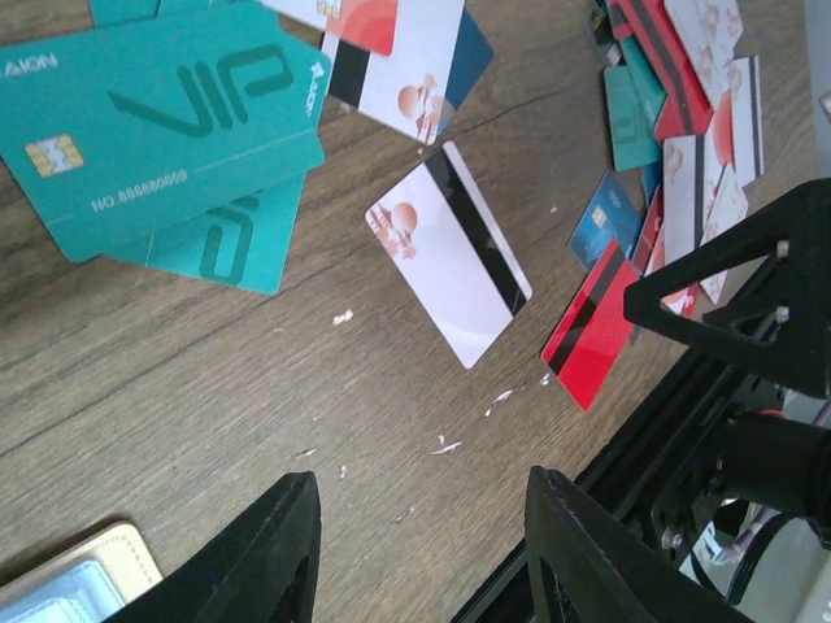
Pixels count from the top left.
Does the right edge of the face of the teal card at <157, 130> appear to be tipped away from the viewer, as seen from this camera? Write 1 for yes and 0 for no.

1

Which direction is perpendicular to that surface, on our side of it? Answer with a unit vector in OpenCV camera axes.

[0.57, 0.09, -0.82]

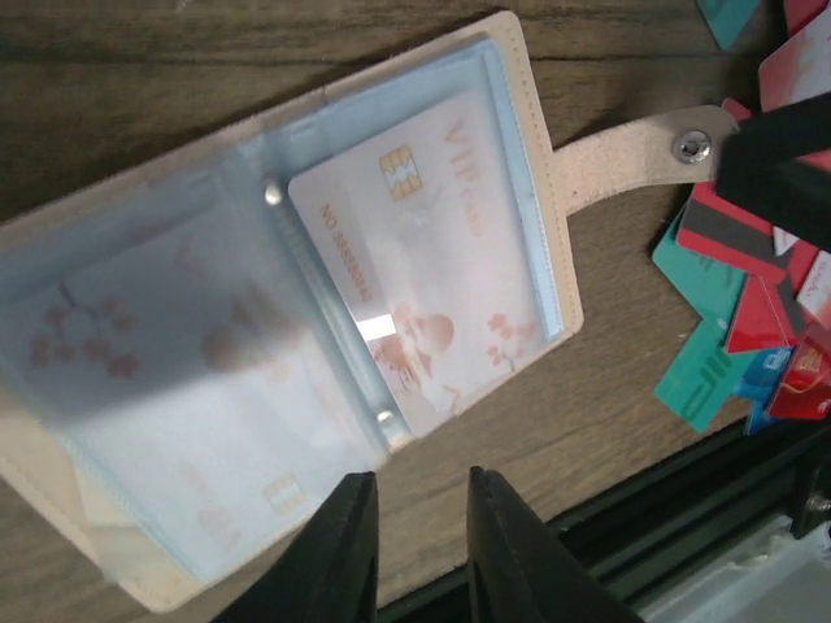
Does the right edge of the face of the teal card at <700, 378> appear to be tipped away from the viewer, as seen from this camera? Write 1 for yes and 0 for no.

1

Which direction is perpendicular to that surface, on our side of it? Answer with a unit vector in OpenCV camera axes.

[0.43, 0.31, -0.85]

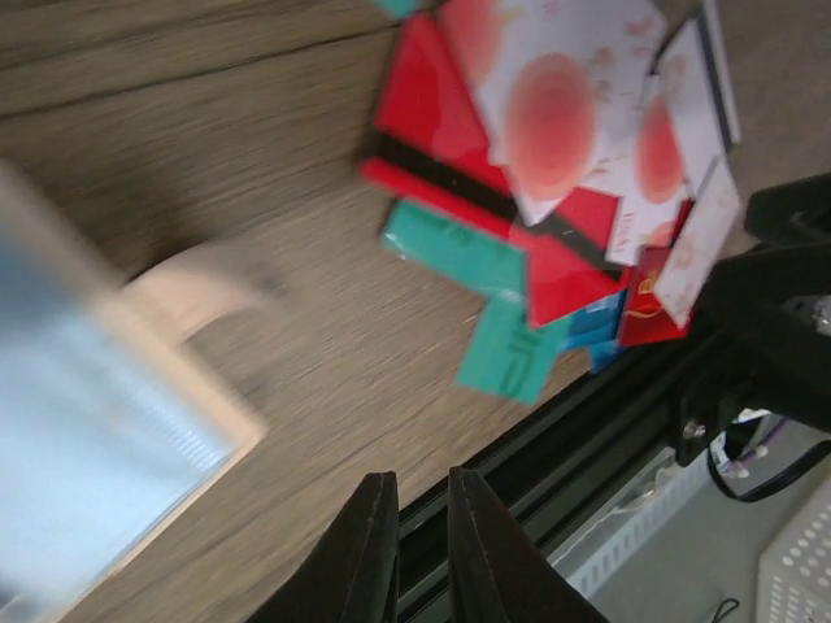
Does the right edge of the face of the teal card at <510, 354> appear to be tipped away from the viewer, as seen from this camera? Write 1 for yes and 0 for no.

1

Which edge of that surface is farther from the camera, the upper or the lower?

the lower edge

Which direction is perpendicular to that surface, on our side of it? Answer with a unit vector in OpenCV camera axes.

[0.52, 0.28, -0.80]

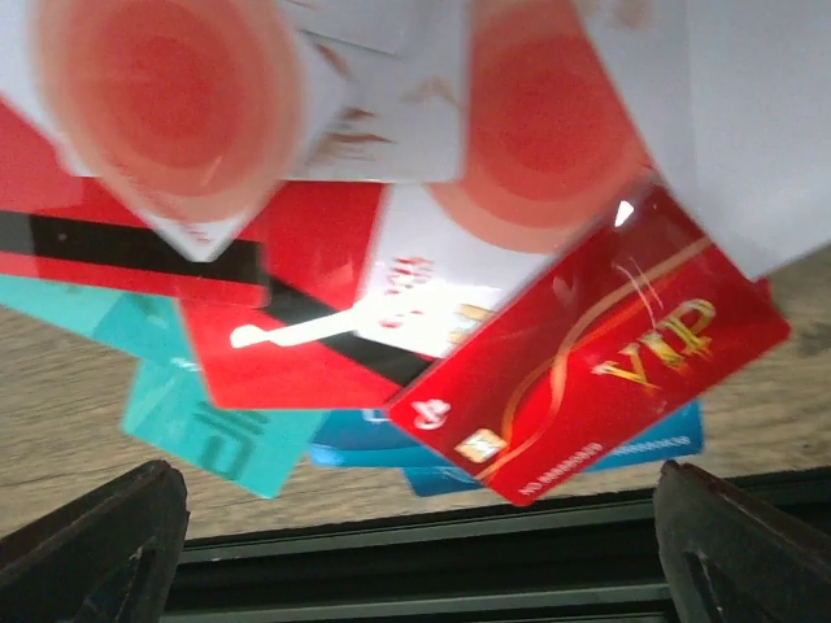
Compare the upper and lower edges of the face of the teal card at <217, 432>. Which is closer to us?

the upper edge

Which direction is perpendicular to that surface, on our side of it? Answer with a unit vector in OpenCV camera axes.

[-0.14, 0.52, -0.84]

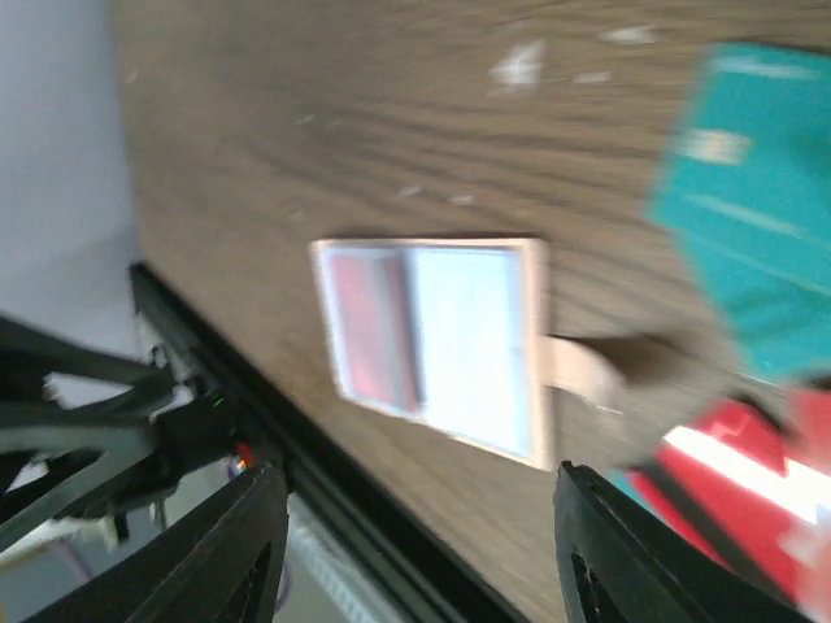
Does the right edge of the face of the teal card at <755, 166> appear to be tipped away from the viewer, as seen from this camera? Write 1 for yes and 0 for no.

0

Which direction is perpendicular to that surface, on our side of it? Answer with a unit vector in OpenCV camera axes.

[-0.73, 0.24, -0.64]

